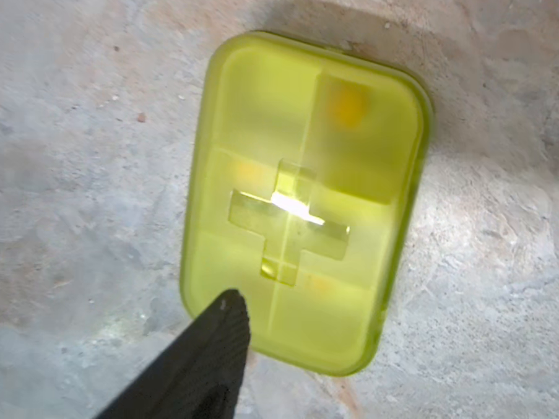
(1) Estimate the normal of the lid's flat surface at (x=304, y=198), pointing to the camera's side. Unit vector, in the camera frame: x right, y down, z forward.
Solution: [-0.40, 0.42, -0.81]
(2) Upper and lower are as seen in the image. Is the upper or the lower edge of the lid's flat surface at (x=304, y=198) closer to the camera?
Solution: Upper.
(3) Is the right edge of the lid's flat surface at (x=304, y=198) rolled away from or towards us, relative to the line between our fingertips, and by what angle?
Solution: 8 degrees towards.
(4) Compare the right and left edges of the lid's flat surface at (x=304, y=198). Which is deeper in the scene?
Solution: Left.
